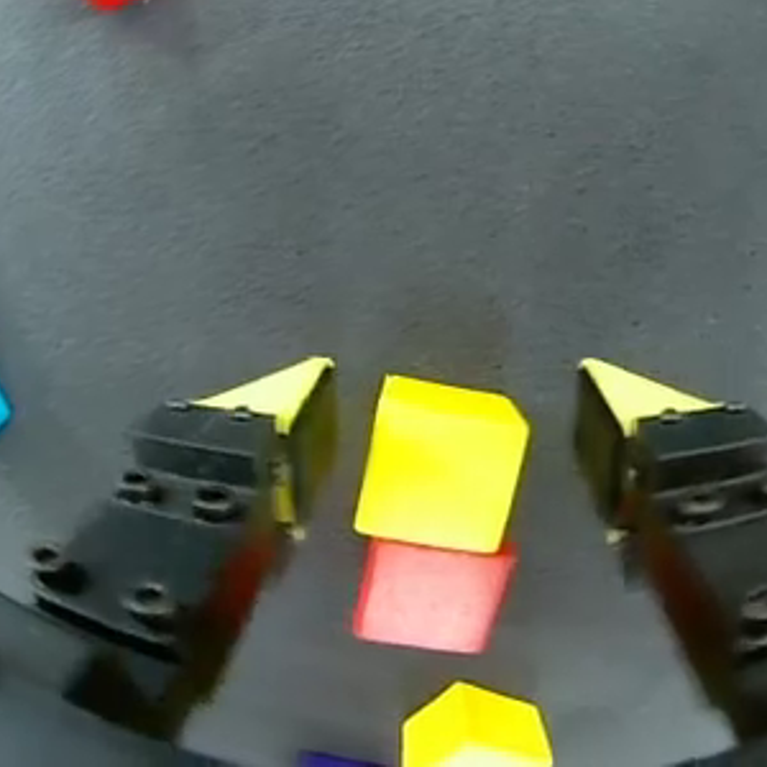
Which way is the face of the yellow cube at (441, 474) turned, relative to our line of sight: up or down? Down.
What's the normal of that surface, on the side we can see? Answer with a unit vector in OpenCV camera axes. [-0.05, 0.18, -0.98]
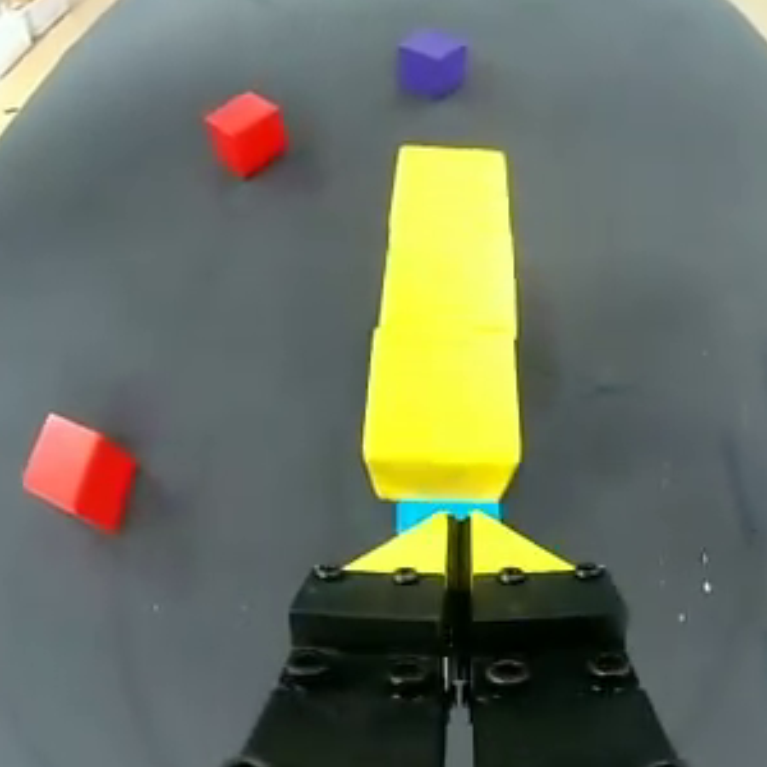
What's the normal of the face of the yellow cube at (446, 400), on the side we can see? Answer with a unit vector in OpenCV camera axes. [-0.10, -0.39, -0.92]
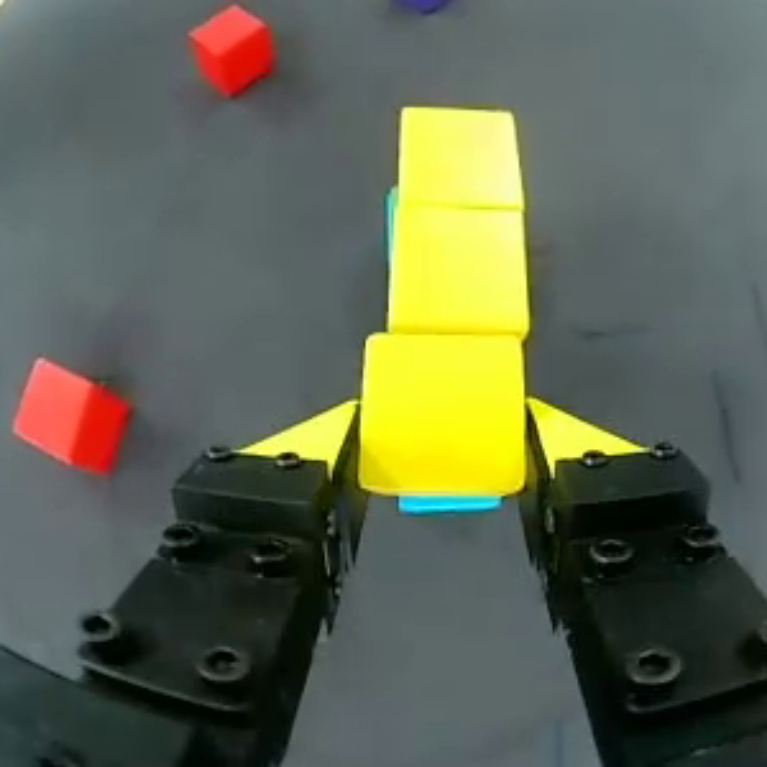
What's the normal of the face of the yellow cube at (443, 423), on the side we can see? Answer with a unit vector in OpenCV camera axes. [-0.10, -0.06, -0.99]
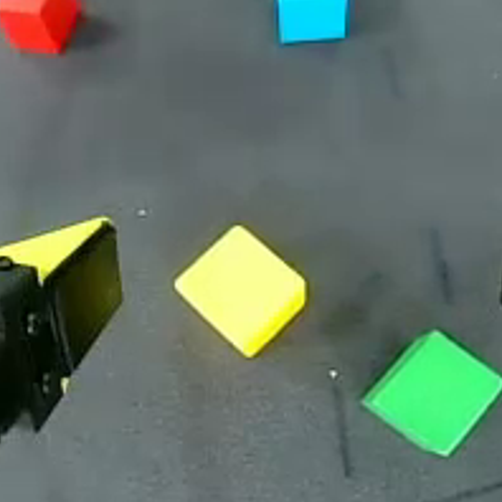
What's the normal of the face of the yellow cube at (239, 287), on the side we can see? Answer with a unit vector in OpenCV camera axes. [-0.11, -0.29, -0.95]
